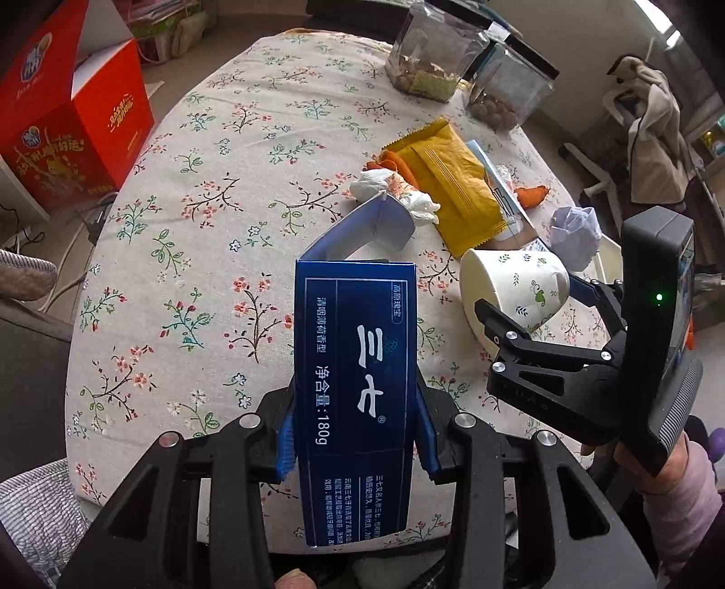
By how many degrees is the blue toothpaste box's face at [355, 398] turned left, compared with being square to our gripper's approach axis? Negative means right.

-11

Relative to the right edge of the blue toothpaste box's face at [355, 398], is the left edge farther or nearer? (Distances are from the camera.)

Nearer.

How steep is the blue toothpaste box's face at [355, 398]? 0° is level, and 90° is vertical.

13°.

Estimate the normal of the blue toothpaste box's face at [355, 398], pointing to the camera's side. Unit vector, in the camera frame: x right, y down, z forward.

(0.21, -0.09, -0.97)

